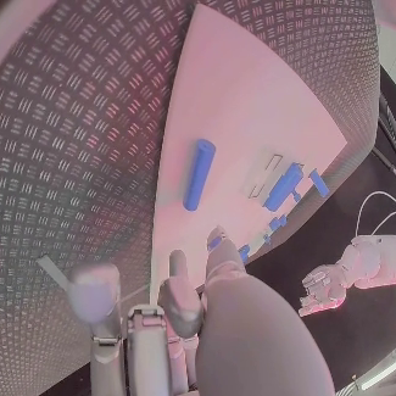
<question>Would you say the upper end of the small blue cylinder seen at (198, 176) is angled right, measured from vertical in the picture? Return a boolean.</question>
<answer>True</answer>
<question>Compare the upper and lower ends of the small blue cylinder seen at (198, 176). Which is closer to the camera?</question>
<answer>Upper.</answer>
